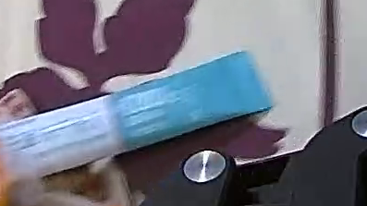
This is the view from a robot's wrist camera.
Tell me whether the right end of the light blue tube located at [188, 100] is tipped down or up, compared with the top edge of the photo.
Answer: Up.
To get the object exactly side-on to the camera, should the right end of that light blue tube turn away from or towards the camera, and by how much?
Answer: Turn it towards the camera by 6°.
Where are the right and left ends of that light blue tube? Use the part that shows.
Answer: [261, 74] and [114, 125]
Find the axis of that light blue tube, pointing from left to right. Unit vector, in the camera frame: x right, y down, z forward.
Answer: x=0.93, y=-0.35, z=0.10
